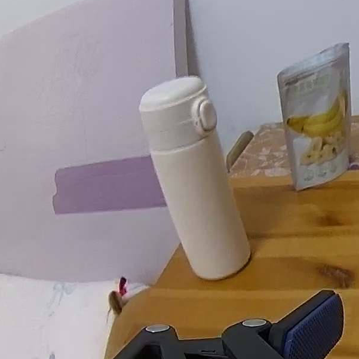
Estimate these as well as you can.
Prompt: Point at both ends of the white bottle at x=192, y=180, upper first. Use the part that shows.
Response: x=169, y=81 and x=224, y=277

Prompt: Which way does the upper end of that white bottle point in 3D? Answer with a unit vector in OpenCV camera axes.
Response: [-0.28, -0.87, -0.41]

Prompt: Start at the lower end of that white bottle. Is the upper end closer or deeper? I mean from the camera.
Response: Closer

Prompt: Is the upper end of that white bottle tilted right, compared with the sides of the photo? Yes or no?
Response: No

